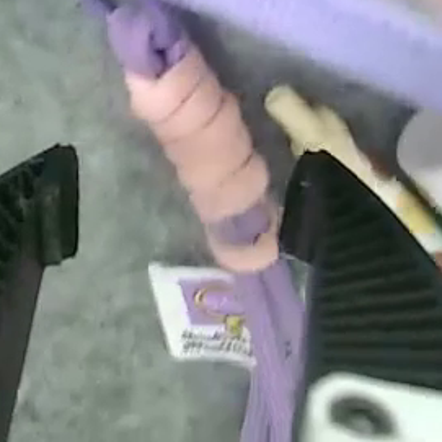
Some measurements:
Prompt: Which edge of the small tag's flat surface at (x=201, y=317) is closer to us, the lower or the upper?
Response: The upper edge

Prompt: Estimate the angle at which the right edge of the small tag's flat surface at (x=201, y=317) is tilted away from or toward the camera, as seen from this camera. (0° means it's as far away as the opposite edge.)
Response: Away from the camera by 5 degrees

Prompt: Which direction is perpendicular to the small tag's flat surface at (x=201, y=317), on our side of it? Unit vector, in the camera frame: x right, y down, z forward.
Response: (0.08, 0.62, -0.78)

